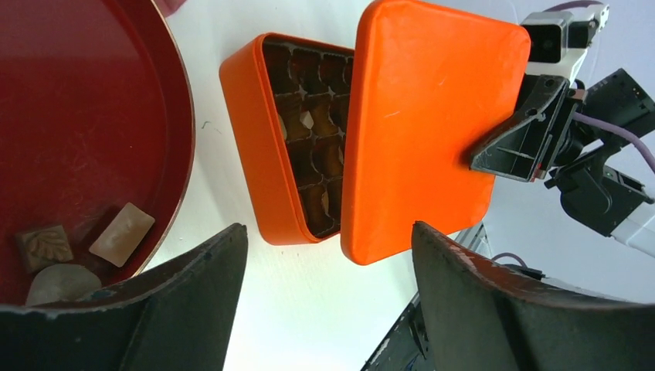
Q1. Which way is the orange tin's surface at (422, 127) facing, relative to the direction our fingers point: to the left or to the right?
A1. Right

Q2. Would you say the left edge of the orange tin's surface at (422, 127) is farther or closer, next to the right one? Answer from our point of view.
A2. Closer

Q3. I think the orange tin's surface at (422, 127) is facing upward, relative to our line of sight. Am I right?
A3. No

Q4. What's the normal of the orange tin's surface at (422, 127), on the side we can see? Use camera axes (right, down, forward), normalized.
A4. (0.55, 0.30, -0.78)

